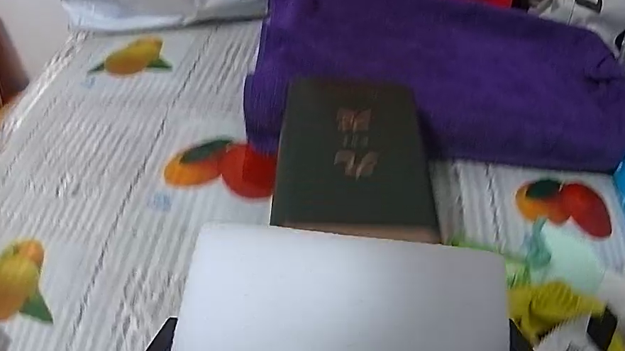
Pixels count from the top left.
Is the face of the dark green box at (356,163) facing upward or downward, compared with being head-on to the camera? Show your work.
Normal (right, down, forward): x=0.00, y=-0.66, z=-0.75
Result: upward
